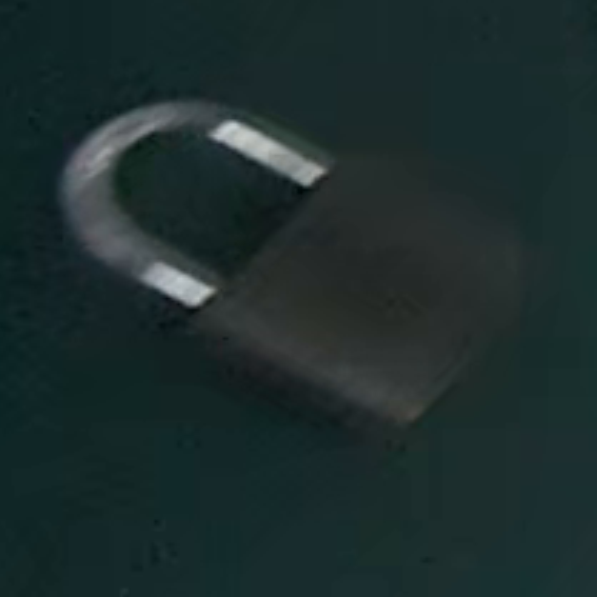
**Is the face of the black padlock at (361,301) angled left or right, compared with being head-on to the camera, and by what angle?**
24 degrees right

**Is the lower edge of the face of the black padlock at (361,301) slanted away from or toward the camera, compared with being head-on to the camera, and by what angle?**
18 degrees toward

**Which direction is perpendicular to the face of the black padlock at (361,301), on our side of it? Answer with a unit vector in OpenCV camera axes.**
[0.37, -0.29, -0.88]

